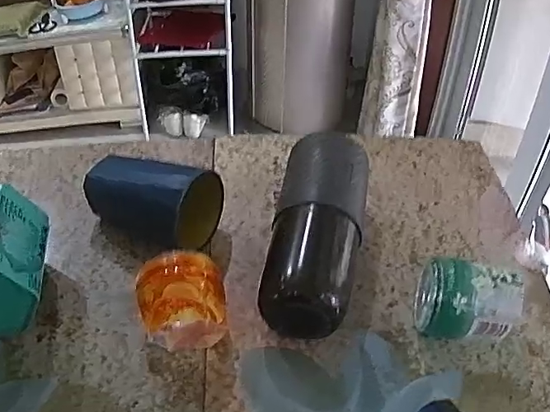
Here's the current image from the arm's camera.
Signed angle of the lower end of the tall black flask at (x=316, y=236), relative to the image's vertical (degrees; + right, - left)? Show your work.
Ends: lower (x=299, y=340); upper (x=329, y=131)
Result: -8
